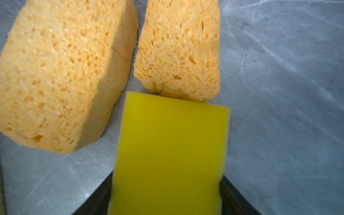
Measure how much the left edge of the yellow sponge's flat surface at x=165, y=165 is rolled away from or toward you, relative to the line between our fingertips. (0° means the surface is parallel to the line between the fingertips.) toward by 2 degrees
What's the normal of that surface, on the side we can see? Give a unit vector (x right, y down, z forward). [0.08, -0.07, -0.99]
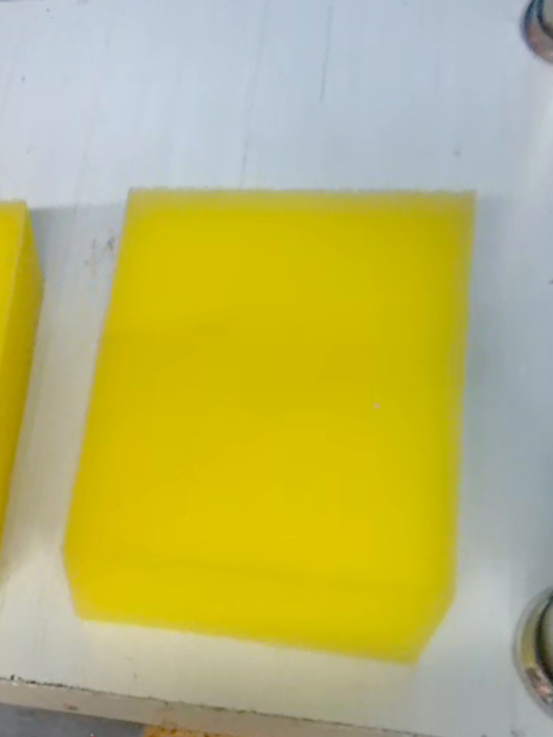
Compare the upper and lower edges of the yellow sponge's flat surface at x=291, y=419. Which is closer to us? lower
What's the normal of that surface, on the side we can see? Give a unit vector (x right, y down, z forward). [0.05, -0.58, -0.81]
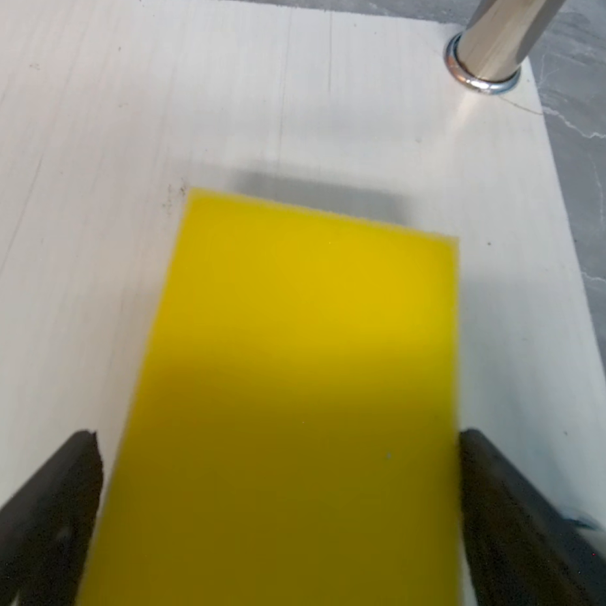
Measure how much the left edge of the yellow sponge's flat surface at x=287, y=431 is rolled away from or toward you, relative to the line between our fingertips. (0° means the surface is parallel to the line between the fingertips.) toward by 4 degrees
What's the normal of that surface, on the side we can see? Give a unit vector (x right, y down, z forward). [0.11, -0.26, -0.96]
